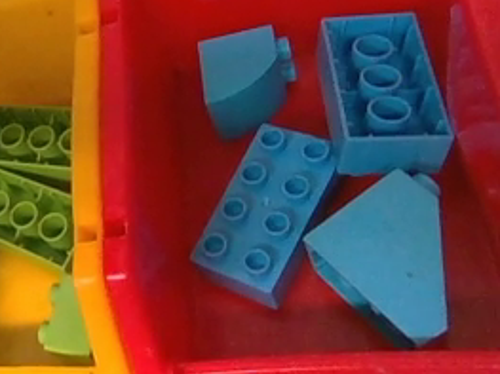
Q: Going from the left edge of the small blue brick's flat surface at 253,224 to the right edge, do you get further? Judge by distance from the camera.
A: no
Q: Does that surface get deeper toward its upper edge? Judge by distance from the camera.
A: yes
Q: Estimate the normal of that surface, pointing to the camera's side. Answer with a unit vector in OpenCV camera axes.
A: [-0.16, -0.45, -0.88]
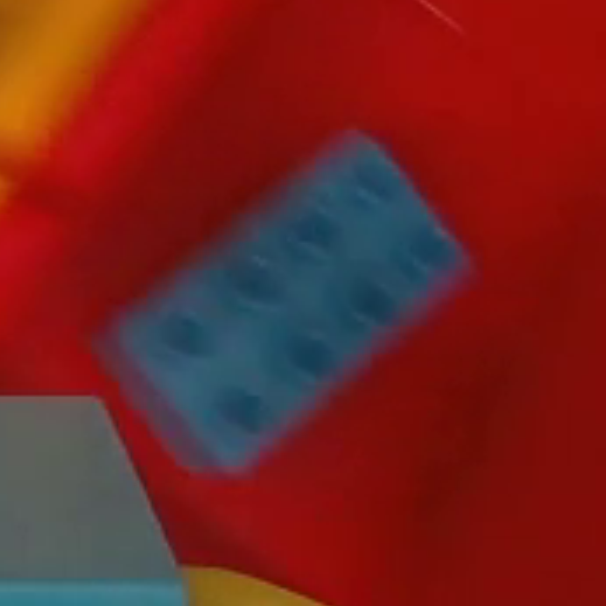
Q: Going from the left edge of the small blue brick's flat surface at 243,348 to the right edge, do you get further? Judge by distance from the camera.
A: yes
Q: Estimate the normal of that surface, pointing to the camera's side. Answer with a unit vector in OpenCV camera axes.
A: [0.45, -0.12, -0.88]
